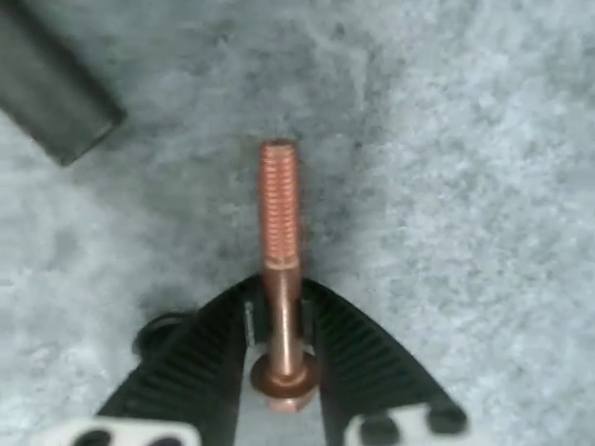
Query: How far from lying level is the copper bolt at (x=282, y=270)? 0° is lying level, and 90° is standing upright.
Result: 3 degrees
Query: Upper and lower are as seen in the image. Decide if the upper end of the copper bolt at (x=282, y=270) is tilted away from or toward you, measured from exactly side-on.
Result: toward me
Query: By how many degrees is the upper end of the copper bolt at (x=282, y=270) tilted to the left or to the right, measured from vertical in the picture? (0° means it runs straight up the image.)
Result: 2 degrees to the left
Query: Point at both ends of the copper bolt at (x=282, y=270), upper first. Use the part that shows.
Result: (x=277, y=140) and (x=287, y=411)
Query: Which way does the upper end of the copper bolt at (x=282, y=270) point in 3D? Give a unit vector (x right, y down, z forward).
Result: (-0.02, -0.93, -0.38)
